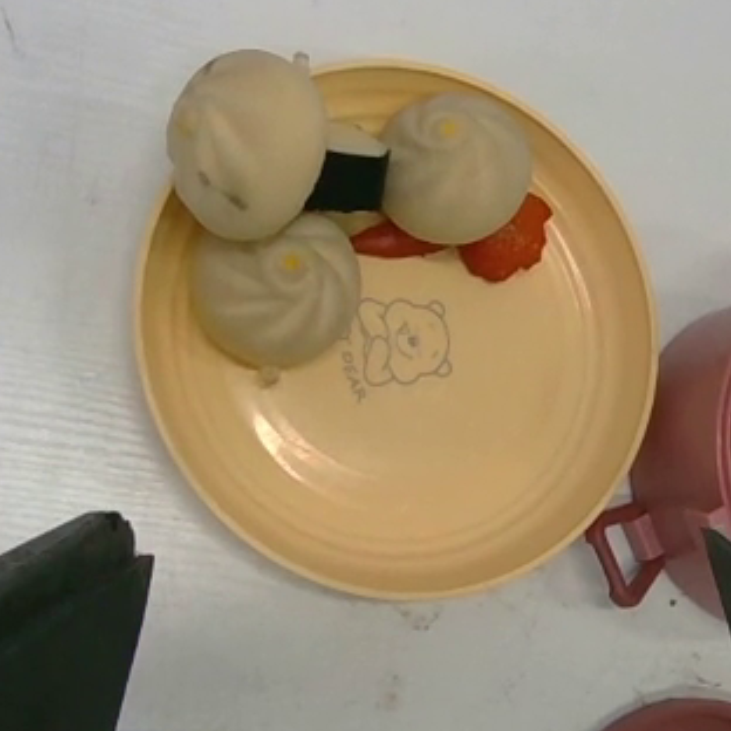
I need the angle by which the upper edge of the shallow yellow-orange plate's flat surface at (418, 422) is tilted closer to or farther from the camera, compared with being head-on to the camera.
8 degrees farther
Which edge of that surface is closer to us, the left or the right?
Left
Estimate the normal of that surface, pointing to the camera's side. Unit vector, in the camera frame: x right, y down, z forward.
(0.25, -0.18, -0.95)
